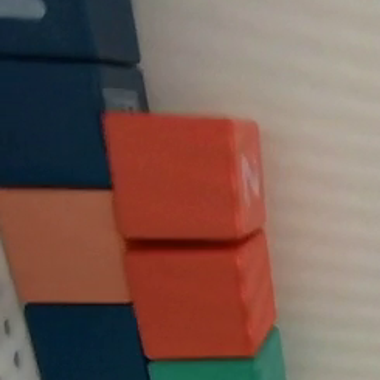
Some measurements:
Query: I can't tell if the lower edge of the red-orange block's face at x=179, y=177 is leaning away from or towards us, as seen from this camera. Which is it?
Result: away
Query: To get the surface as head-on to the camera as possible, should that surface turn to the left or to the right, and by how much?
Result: turn it right by 27 degrees
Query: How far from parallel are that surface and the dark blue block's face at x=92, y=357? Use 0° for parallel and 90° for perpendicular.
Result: 11 degrees
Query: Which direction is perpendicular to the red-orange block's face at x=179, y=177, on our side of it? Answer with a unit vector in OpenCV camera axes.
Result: x=-0.43, y=0.21, z=-0.88
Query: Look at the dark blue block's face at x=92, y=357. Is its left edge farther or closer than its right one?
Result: farther
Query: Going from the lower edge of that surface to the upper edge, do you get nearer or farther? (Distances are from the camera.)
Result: nearer
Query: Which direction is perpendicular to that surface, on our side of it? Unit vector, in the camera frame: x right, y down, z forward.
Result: x=-0.27, y=0.14, z=-0.95
